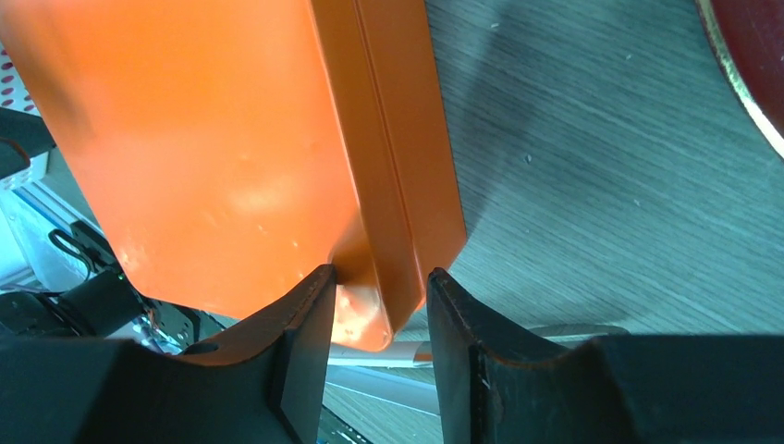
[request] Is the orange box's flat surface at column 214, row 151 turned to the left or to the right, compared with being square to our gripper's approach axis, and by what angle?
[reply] Left by 31 degrees.
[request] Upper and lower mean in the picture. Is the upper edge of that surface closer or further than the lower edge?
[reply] Closer.
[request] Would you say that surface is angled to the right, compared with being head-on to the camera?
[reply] No.
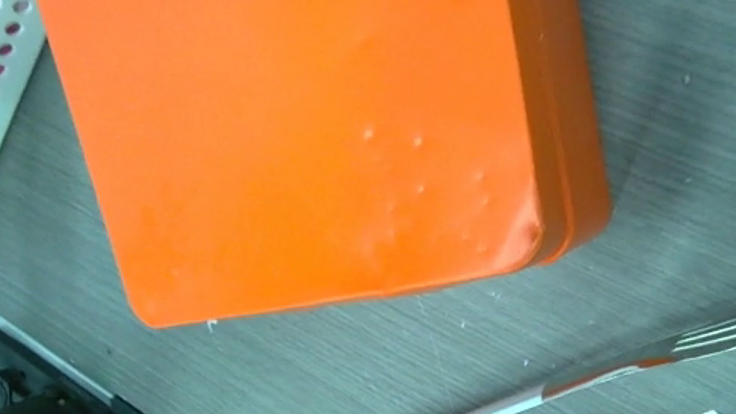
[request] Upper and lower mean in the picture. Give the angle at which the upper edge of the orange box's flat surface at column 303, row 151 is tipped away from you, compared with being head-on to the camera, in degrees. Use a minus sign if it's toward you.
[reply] 0
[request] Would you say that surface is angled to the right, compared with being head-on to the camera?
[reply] No.
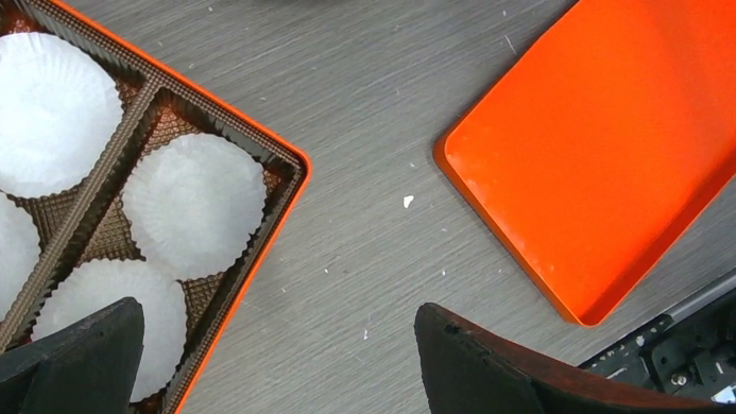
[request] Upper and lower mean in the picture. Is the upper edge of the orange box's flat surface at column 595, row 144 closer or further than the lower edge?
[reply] Further.
